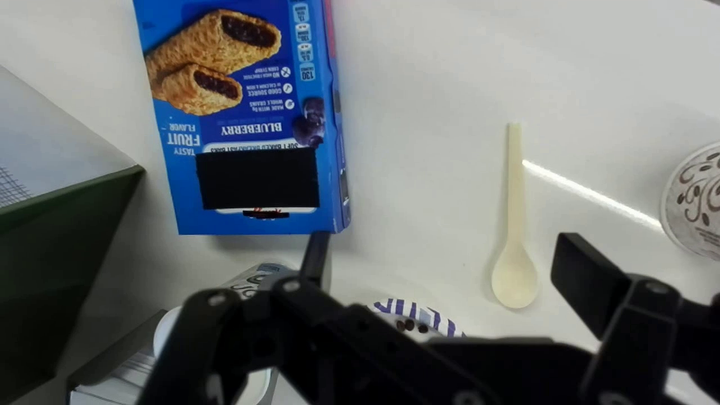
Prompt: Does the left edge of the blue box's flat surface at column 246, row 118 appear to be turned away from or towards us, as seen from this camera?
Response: away

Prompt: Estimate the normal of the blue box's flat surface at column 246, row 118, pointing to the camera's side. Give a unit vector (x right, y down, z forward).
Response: [-0.22, 0.26, -0.94]

